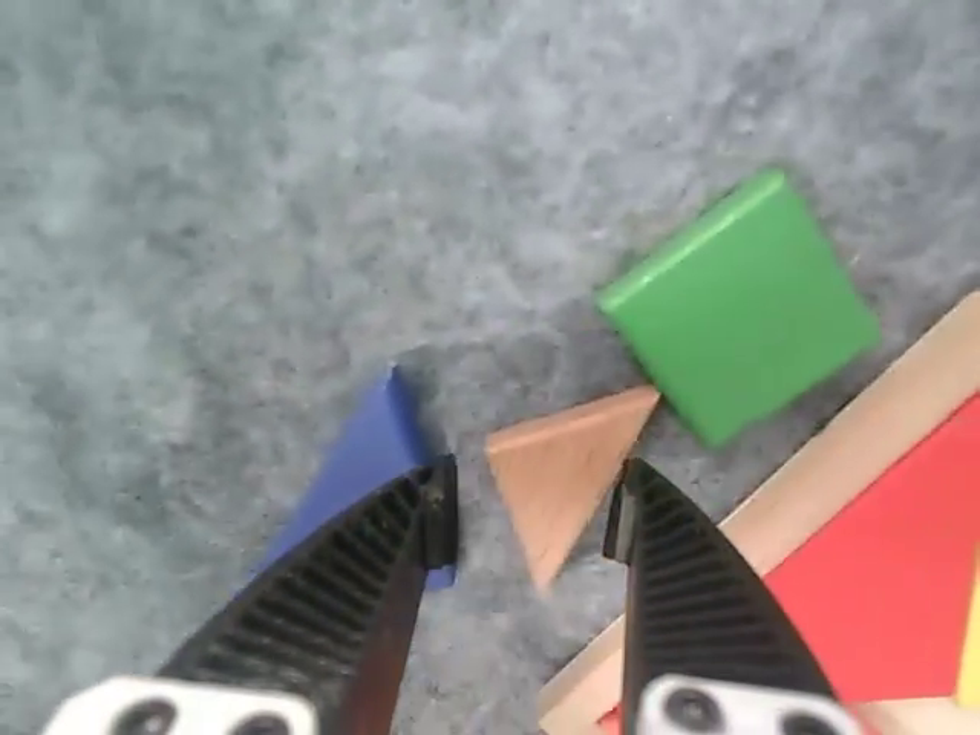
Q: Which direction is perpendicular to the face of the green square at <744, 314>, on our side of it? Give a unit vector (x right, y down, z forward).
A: (-0.04, 0.31, -0.95)
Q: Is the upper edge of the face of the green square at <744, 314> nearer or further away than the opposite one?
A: Nearer
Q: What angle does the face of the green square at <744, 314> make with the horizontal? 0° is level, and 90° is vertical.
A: 1 degree
